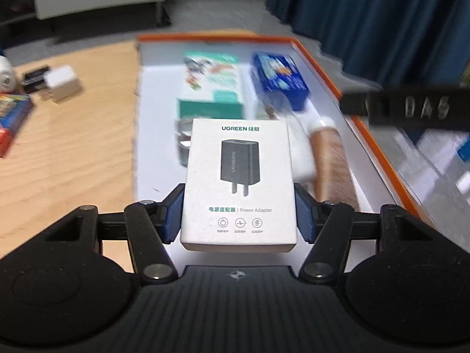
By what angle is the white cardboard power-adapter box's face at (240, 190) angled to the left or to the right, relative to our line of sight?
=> To the right by 1°
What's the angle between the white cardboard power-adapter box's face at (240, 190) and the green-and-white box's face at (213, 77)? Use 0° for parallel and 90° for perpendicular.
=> 11°
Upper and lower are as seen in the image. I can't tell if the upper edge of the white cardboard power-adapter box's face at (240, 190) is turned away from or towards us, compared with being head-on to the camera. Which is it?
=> Away from us
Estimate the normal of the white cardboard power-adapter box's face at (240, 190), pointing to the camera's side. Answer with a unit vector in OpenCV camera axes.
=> x=0.00, y=-0.45, z=-0.90
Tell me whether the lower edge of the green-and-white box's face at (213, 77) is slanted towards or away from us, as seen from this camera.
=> Towards us
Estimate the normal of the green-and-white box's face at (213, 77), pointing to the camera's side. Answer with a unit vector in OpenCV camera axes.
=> x=0.13, y=-0.56, z=-0.82
